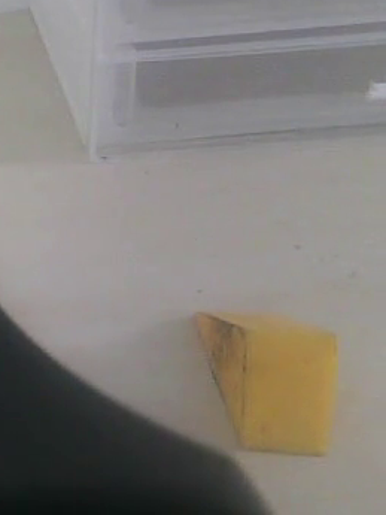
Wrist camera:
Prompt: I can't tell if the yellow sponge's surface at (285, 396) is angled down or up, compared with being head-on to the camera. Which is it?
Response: Down.

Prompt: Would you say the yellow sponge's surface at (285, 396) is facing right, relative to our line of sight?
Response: Yep.

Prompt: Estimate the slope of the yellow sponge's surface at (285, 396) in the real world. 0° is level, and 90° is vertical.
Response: 67 degrees.

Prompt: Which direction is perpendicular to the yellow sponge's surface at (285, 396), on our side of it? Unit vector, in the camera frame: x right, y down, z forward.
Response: [0.16, 0.32, -0.94]

